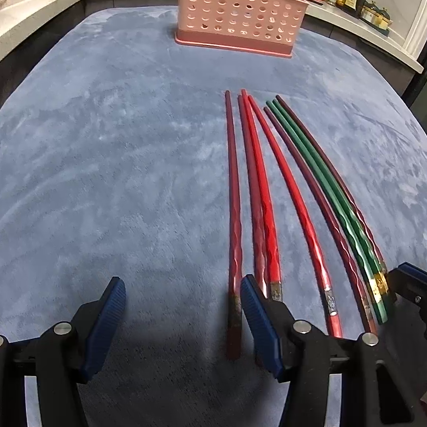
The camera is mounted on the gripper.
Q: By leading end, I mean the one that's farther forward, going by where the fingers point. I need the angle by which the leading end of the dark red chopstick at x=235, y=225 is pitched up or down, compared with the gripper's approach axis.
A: 48° up
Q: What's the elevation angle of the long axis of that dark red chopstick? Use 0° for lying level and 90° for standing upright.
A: 0°
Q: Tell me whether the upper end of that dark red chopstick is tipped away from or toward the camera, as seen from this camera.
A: Away from the camera
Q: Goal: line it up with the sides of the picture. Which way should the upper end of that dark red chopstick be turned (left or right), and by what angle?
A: Turn it 1° right
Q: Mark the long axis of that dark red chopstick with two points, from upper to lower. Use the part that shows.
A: x=226, y=90 and x=232, y=359
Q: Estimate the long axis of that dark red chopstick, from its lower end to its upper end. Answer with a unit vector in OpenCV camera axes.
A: [0.01, -0.89, 0.46]
